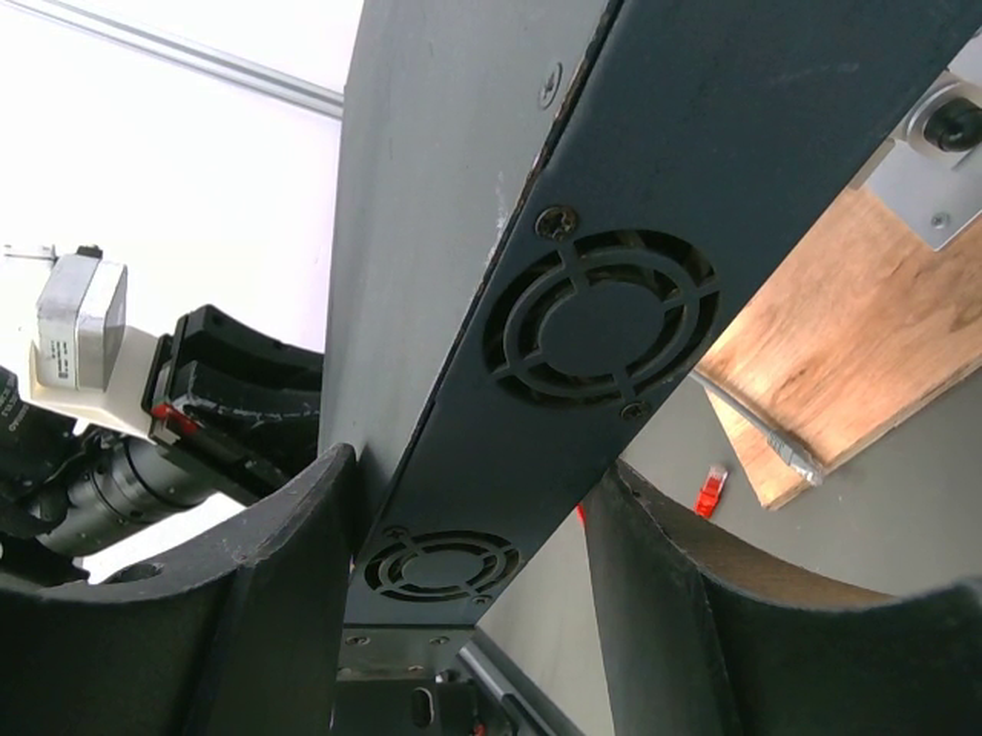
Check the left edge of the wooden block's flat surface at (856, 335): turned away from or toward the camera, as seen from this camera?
away
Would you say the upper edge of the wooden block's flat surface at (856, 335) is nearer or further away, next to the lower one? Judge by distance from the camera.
further away
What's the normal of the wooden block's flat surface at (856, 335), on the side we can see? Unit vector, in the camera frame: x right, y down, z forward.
x=-0.90, y=-0.18, z=-0.40
